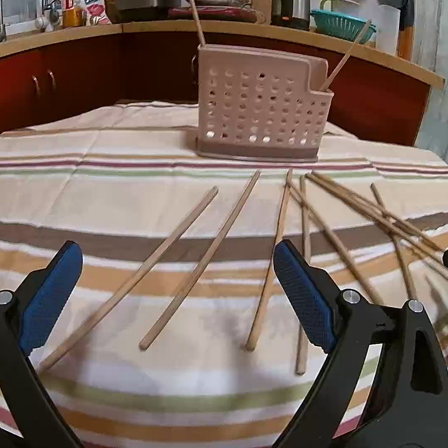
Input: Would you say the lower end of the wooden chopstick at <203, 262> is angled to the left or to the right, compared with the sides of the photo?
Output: to the left
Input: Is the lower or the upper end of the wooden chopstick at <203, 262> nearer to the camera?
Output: the lower end
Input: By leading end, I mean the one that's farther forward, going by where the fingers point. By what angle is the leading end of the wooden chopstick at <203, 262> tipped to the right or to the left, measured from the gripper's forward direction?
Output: to the right by 33 degrees
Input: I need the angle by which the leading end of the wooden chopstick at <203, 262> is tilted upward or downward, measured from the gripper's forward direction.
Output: upward by 19 degrees
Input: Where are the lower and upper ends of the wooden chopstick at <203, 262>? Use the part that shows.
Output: <141, 349> and <259, 170>
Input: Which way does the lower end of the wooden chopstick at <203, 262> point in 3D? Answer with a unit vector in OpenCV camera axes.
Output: [-0.39, 0.61, -0.69]
